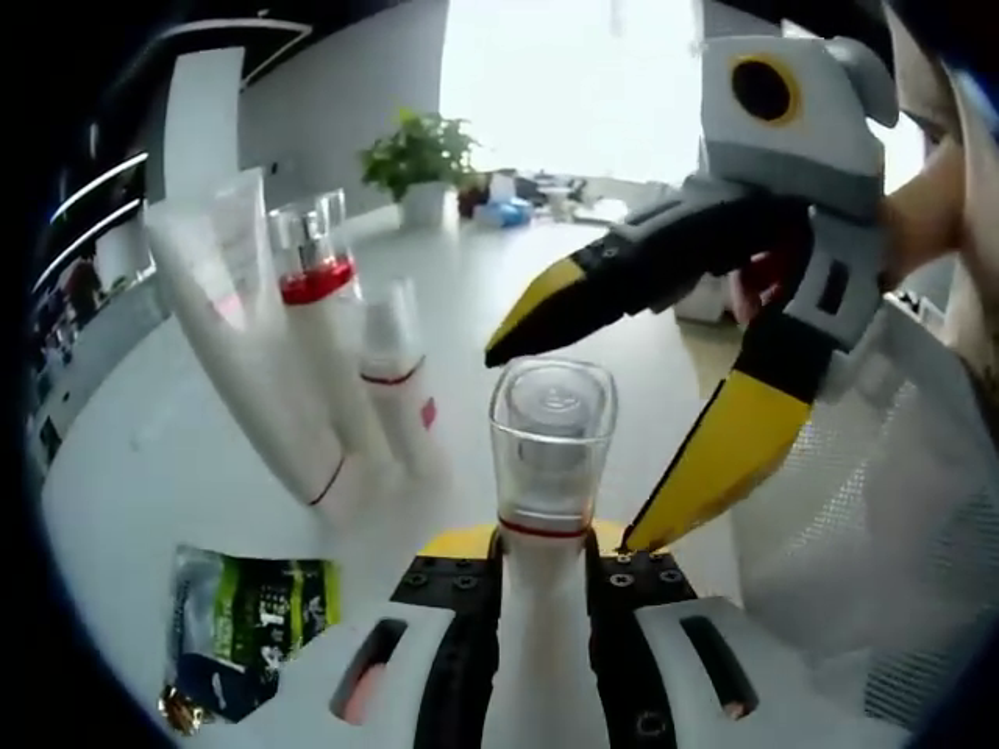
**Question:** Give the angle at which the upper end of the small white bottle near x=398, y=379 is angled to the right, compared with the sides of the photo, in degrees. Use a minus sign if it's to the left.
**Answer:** -12

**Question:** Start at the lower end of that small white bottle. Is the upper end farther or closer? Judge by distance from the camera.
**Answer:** closer

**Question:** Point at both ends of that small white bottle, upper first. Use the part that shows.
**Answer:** x=381, y=283 and x=422, y=475

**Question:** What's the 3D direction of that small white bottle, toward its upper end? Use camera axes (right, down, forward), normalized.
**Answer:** x=-0.05, y=-0.88, z=-0.48

